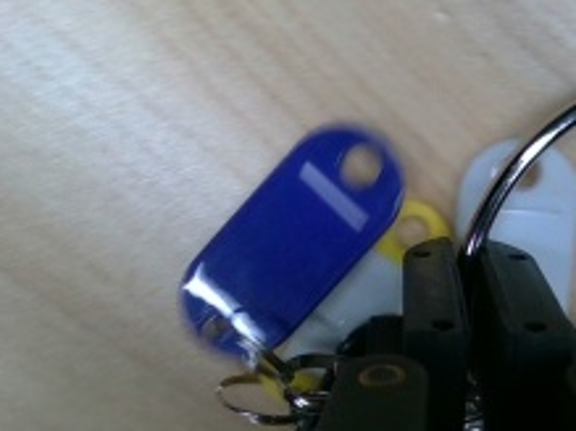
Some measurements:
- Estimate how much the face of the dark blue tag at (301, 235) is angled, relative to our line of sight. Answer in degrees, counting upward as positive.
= -14
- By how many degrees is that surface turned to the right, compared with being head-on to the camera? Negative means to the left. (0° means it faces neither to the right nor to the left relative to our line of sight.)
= -5
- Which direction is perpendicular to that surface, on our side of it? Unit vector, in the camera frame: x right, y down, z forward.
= [-0.11, 0.21, -0.97]
